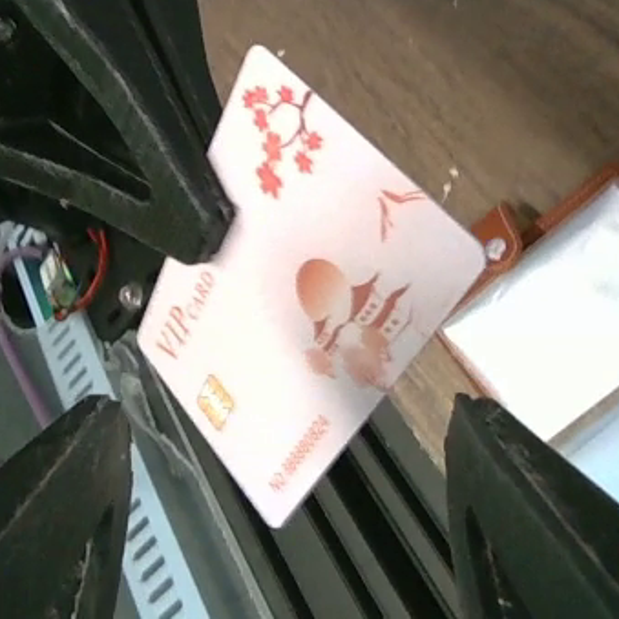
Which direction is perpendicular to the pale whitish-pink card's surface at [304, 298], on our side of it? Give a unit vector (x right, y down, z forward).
x=-0.65, y=0.33, z=-0.68
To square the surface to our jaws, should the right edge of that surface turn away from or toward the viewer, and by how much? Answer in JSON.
{"turn": "away", "degrees": 42}
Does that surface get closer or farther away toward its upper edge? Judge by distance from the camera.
Closer.
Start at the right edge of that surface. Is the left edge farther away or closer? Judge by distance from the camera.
Farther away.
